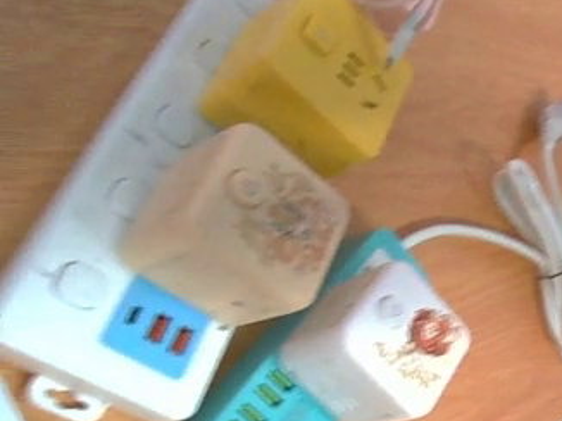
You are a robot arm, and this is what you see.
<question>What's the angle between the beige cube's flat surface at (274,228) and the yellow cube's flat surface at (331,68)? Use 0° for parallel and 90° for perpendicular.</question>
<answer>1 degree</answer>
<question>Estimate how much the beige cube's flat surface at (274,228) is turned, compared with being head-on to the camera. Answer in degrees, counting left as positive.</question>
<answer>-33</answer>
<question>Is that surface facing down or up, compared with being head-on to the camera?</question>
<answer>Up</answer>
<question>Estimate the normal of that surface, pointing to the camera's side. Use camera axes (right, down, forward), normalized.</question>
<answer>x=0.53, y=-0.25, z=-0.81</answer>
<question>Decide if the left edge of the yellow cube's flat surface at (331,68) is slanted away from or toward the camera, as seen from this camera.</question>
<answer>Toward the camera</answer>
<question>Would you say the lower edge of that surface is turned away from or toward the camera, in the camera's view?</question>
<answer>Toward the camera</answer>
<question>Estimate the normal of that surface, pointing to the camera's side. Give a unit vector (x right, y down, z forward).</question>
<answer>x=0.53, y=-0.23, z=-0.82</answer>
